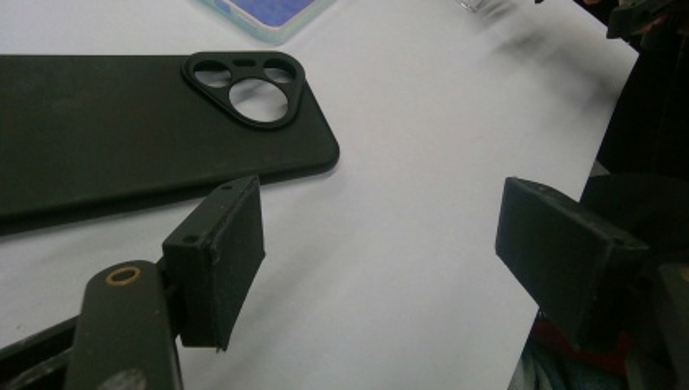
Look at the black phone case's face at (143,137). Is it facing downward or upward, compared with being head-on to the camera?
Up

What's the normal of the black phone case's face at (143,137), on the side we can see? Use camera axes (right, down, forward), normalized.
[0.36, -0.48, -0.80]

